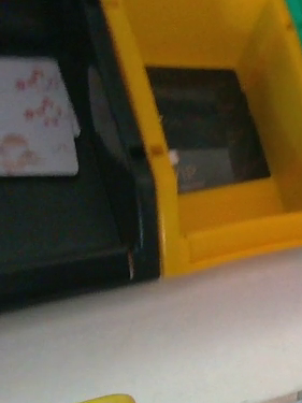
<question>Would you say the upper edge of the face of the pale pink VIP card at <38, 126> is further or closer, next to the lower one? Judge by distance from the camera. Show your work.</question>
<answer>Normal (right, down, forward): x=0.14, y=-0.39, z=-0.91
Result: Further</answer>
